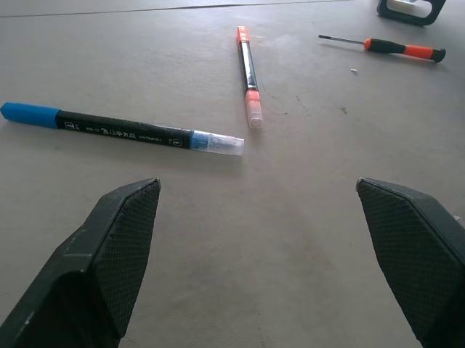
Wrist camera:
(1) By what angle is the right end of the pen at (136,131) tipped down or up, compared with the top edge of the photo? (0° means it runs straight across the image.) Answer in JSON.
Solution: {"direction": "down", "degrees": 9}
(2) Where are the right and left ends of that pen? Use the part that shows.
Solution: (243,148) and (0,109)
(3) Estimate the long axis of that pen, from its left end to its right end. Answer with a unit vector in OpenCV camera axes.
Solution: [0.99, 0.16, 0.03]
